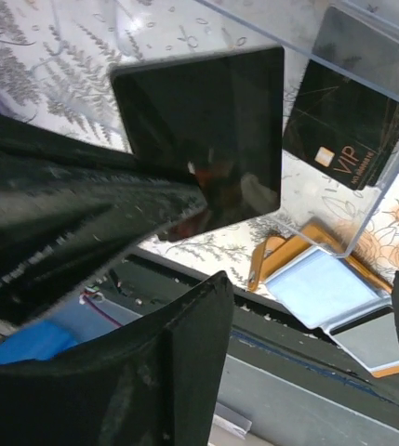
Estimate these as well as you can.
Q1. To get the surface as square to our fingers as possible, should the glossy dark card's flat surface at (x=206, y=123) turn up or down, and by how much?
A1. turn it up by 6 degrees

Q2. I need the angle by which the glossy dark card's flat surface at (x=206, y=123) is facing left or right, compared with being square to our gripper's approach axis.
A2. right by 26 degrees

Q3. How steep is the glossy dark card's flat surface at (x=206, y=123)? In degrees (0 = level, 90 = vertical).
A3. 52 degrees

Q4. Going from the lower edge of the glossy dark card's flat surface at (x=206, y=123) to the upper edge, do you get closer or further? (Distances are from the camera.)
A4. closer

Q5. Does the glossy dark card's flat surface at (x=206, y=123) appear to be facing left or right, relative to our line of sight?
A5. right

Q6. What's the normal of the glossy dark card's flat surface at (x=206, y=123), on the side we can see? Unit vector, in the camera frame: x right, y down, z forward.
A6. x=0.29, y=0.73, z=-0.62

